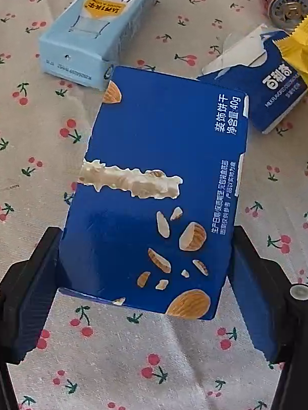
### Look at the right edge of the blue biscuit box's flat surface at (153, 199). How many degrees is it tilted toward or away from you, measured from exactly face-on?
1 degree away from me

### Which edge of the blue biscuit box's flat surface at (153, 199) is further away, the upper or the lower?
the upper edge

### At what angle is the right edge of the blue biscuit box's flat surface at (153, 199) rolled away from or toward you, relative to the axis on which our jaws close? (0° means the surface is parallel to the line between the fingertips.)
1 degree toward me

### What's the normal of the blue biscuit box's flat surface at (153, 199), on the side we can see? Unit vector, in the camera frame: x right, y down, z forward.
x=0.03, y=-0.19, z=-0.98

